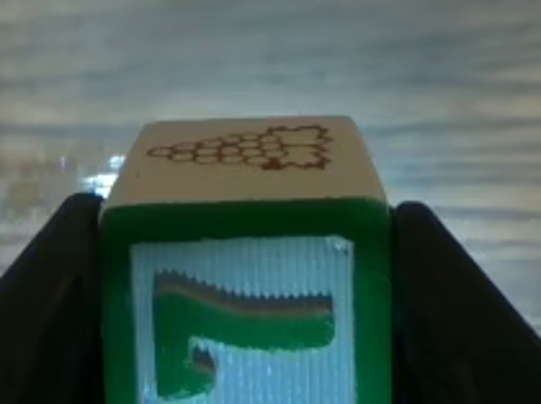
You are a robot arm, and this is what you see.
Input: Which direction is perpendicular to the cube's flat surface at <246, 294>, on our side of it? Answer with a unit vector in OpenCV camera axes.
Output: x=0.00, y=0.39, z=-0.92
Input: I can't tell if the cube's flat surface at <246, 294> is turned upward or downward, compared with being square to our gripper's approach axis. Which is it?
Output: upward
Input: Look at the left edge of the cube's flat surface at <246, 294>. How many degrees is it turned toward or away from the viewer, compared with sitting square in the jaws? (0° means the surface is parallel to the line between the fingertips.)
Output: 1° toward the viewer
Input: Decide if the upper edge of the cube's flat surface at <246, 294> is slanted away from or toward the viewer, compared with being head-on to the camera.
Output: toward the viewer
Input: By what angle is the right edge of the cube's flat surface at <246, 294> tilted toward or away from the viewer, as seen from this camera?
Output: 1° toward the viewer
